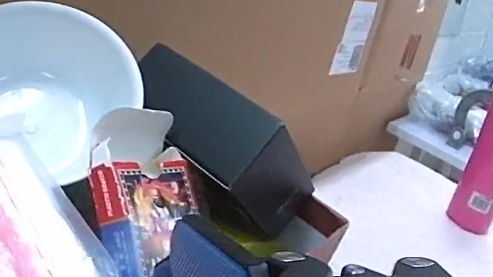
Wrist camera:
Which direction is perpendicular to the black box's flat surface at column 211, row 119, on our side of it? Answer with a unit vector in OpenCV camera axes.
x=-0.26, y=-0.43, z=-0.86

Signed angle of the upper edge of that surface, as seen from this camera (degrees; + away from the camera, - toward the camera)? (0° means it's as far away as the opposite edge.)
29

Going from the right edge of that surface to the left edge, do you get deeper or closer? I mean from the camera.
deeper

